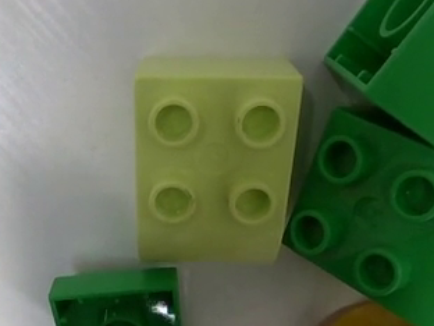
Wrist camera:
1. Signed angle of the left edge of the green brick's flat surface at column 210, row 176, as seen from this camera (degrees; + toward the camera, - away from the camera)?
3
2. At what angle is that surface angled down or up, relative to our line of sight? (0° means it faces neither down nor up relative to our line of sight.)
22 degrees down.
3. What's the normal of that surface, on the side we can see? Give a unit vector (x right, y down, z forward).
[0.07, 0.36, -0.93]
